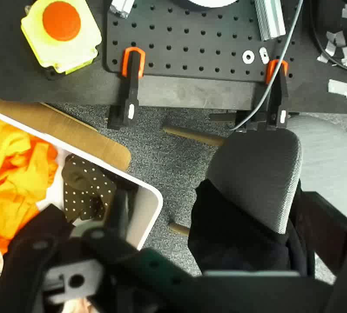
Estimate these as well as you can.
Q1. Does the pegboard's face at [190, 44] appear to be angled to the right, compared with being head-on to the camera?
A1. yes

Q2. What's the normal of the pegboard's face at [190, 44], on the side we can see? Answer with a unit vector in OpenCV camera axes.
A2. (0.31, 0.12, -0.94)

